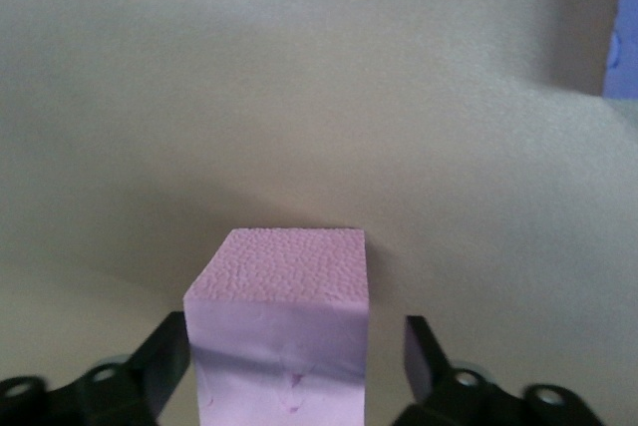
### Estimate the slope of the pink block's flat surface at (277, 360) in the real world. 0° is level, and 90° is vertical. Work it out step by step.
Normal (right, down, forward): x=-0.07, y=0.35, z=-0.93
Up: x=-0.07, y=0.36, z=-0.93
Result: 1 degree

